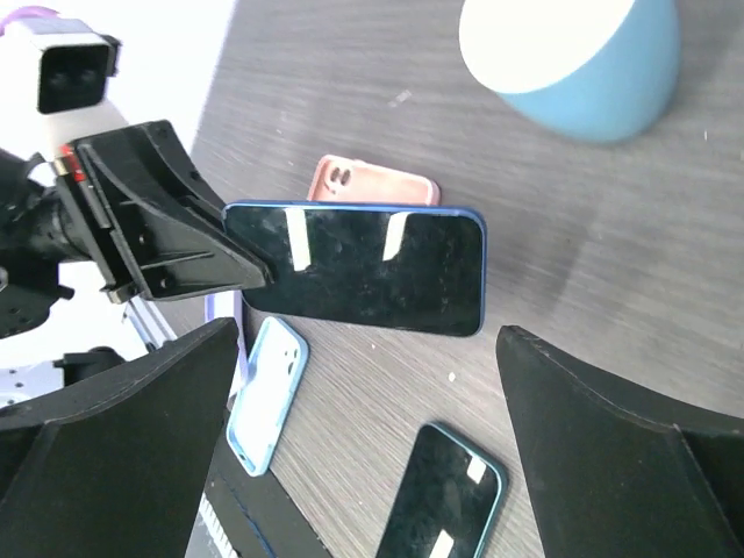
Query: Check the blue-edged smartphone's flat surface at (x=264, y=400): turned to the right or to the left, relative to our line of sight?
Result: left
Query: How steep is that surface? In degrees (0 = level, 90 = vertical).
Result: 1 deg
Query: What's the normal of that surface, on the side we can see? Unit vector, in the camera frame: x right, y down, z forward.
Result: x=-0.69, y=-0.13, z=-0.71
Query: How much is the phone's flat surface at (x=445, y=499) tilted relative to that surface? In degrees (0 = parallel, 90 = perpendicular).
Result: 2 deg
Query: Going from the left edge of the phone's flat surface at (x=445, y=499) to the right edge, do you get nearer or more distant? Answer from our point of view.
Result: nearer
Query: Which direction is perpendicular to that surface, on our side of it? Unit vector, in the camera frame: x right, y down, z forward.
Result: x=-0.71, y=-0.13, z=-0.69
